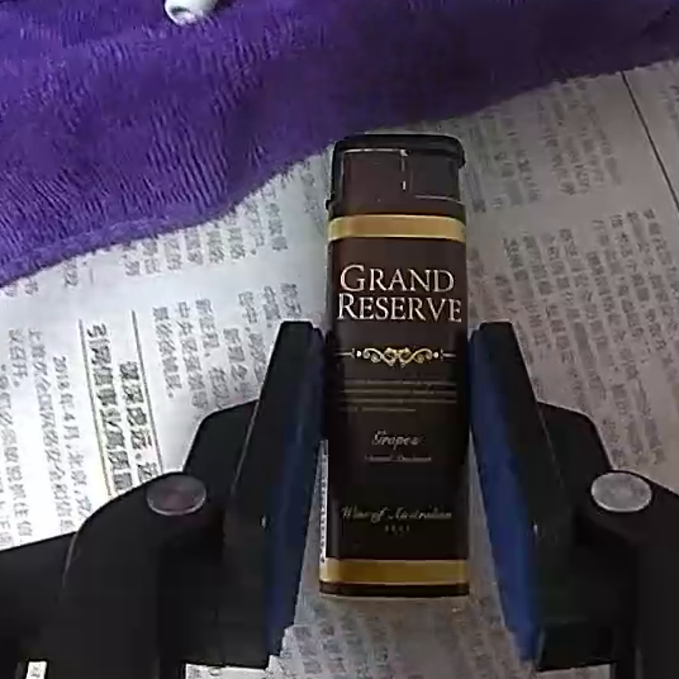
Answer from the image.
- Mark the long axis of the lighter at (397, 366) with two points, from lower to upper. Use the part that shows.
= (402, 598) and (392, 132)
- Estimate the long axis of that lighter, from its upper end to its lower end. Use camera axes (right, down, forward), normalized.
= [0.00, 0.98, -0.18]
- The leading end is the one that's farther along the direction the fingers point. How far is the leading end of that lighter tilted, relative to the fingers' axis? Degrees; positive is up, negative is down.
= 50
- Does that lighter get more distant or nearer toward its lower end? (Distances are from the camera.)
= nearer
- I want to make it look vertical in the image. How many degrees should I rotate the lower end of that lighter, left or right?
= turn it left by 1 degree
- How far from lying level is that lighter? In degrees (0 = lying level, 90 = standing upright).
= 1 degree
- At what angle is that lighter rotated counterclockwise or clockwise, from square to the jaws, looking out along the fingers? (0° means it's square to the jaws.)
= counterclockwise by 1 degree
